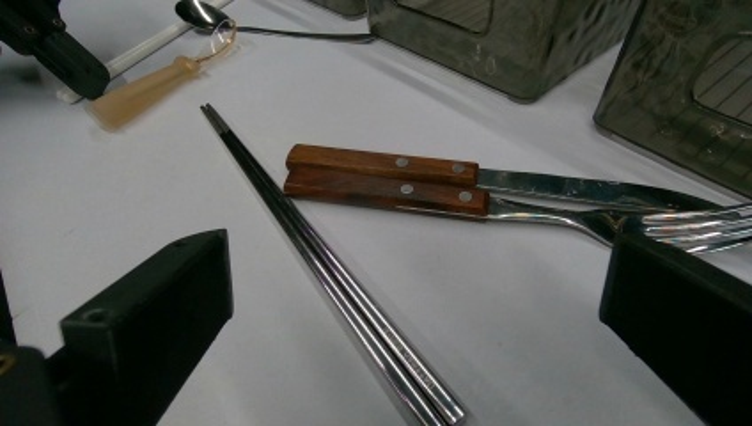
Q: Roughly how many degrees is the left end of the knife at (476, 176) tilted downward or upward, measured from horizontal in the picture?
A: Up by 8 degrees.
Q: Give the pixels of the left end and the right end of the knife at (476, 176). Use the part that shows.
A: (287, 151) and (716, 208)
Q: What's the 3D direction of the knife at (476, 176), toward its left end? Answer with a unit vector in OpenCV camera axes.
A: [-0.97, -0.15, 0.17]
